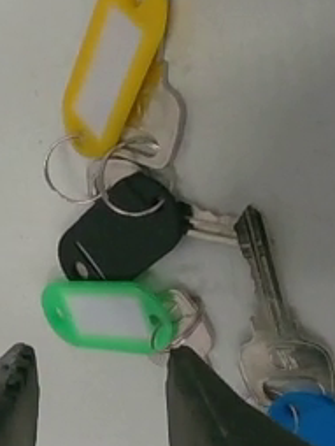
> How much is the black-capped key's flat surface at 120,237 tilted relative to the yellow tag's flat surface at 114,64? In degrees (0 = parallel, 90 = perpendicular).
13 degrees
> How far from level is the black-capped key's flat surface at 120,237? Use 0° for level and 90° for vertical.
5 degrees
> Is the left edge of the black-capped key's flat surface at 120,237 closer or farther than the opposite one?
farther
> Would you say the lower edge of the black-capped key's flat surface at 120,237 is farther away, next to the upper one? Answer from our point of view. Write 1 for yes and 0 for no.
1
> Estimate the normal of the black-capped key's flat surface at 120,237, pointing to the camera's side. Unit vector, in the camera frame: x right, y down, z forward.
x=-0.54, y=0.37, z=-0.76
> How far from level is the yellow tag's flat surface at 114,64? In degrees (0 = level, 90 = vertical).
8 degrees
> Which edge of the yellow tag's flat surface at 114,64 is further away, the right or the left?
left
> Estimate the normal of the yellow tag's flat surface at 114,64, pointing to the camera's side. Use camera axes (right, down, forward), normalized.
x=-0.65, y=0.18, z=-0.73
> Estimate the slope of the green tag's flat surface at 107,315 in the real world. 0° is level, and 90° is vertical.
6 degrees
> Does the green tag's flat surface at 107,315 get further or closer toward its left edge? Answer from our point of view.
further
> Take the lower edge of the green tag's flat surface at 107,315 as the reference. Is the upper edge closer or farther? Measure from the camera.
closer
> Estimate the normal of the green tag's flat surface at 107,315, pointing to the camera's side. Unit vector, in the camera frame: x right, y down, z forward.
x=-0.54, y=0.37, z=-0.75
